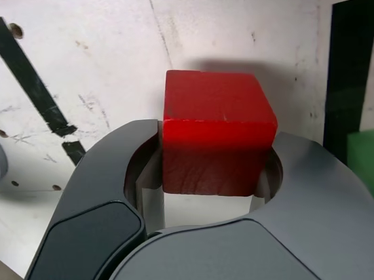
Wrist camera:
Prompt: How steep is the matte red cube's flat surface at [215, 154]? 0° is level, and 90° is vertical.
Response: 9 degrees

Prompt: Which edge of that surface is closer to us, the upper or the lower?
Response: upper

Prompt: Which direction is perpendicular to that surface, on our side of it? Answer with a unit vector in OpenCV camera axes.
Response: (0.01, 0.57, -0.82)

